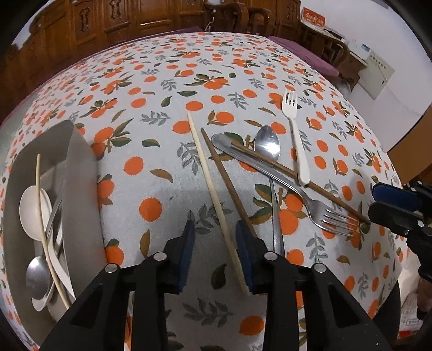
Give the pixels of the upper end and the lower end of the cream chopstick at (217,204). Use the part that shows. (187,112) and (247,295)
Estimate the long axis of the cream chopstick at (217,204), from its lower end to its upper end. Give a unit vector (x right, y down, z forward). (-0.29, -0.86, 0.42)
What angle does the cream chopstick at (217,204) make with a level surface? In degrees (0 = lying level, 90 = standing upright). 0°
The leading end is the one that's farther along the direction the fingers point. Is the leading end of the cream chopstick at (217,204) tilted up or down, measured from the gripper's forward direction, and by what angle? Up by 51°
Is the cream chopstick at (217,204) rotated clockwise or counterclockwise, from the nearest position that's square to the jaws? Counterclockwise
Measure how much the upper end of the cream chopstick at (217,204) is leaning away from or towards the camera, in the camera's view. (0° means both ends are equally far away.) Away by 22°
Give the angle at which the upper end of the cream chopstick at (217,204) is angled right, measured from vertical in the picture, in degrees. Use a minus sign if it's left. -18
